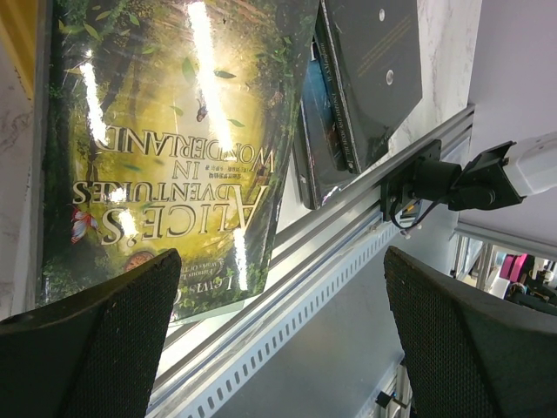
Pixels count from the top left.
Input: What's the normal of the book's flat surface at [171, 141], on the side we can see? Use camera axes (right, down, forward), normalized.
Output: x=0.73, y=0.27, z=-0.63
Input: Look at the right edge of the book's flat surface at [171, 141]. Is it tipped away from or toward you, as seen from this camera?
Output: away
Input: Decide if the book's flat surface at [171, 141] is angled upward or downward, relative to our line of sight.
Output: down
